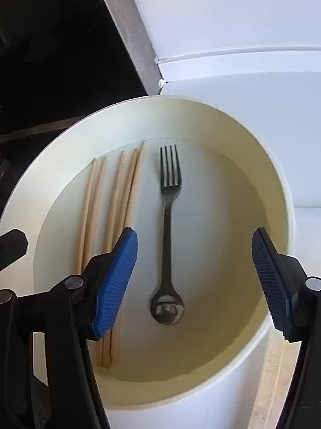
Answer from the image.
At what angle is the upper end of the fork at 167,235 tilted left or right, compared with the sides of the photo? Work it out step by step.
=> Ends: upper 171,145; lower 165,325
Result: 2 degrees right
